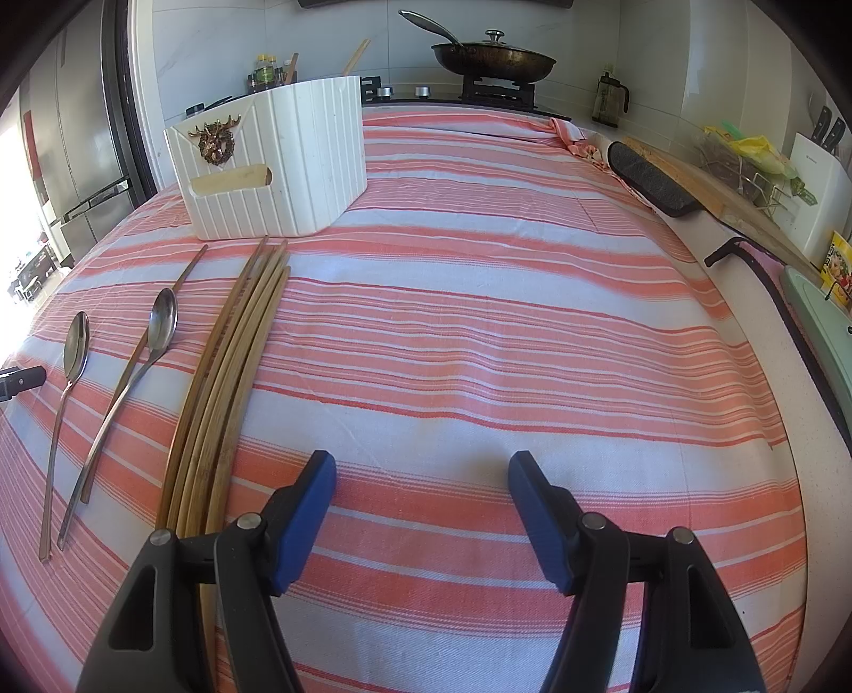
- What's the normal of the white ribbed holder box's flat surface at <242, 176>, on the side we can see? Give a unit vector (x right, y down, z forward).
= (-0.19, 0.73, -0.66)
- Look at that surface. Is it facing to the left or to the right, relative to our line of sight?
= Left
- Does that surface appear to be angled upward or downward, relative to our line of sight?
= Down
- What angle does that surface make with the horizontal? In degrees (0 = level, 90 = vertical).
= 90°
